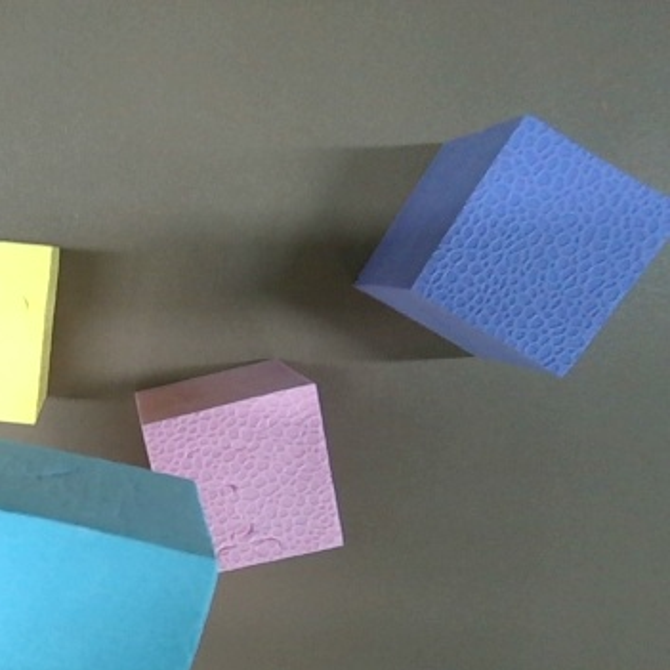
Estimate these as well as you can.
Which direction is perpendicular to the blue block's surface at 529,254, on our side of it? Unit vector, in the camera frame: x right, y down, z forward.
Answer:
x=0.27, y=0.09, z=-0.96
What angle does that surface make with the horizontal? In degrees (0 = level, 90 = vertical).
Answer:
2 degrees.
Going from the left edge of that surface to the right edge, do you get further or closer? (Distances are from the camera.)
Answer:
Further.
